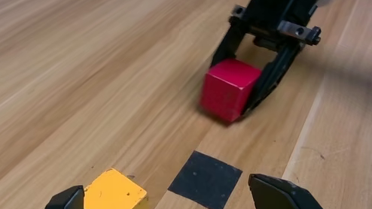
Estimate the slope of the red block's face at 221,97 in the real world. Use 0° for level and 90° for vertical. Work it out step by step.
Normal (right, down, forward): [-0.60, 0.39, -0.70]
Up: [0.10, -0.77, -0.63]
Result: 85 deg
